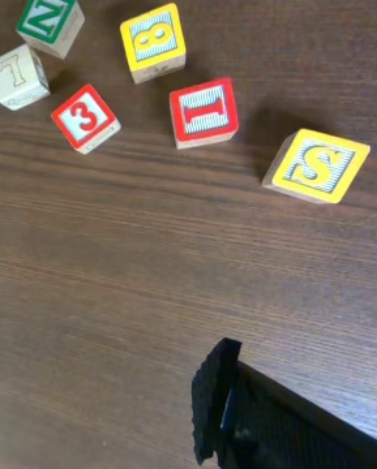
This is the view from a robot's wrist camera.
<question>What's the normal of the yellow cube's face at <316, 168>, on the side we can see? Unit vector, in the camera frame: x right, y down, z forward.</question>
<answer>(0.02, 0.08, -1.00)</answer>
